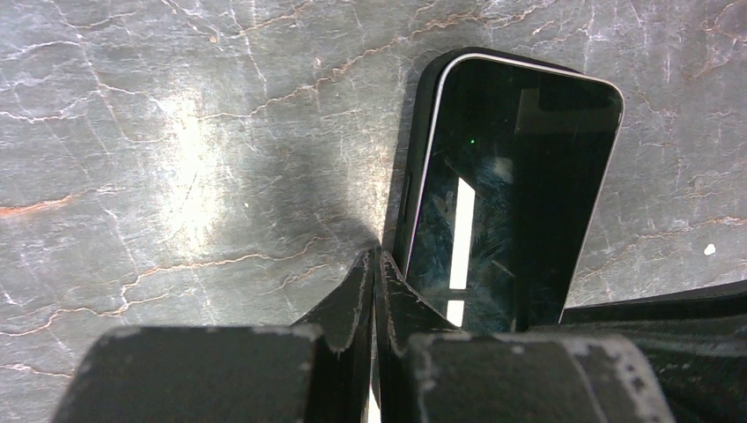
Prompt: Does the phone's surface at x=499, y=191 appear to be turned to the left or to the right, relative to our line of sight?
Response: To the right.

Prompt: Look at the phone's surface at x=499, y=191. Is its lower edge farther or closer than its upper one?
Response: Farther.

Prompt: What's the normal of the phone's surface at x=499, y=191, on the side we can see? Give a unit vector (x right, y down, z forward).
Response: [0.22, 0.29, -0.93]

